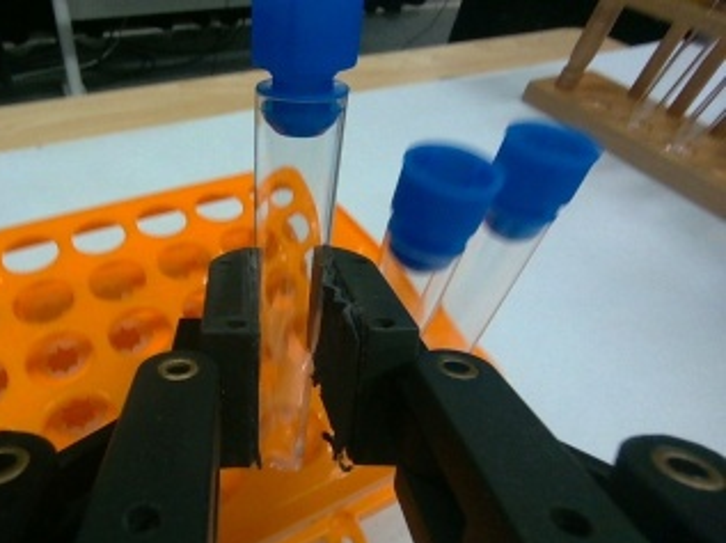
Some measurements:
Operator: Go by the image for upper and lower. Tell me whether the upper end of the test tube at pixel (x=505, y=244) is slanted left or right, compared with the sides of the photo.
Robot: right
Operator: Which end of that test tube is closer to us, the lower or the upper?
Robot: the upper end
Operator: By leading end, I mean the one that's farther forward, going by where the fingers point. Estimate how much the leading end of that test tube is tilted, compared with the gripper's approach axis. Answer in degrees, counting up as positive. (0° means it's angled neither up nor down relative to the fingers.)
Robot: -60
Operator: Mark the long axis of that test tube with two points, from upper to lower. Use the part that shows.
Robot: (x=570, y=130) and (x=447, y=345)
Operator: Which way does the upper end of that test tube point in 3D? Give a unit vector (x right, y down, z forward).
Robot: [0.20, -0.68, -0.71]
